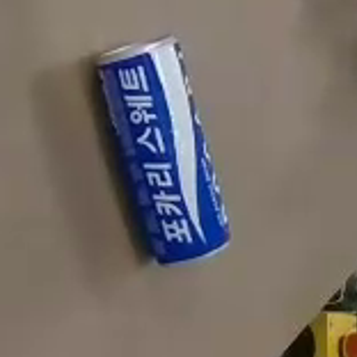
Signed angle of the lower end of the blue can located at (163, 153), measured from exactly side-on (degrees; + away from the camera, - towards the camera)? 11
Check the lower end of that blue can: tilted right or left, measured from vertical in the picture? Right
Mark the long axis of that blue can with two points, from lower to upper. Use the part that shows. (196, 260) and (133, 45)
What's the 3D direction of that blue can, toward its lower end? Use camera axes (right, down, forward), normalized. [0.29, 0.93, 0.22]
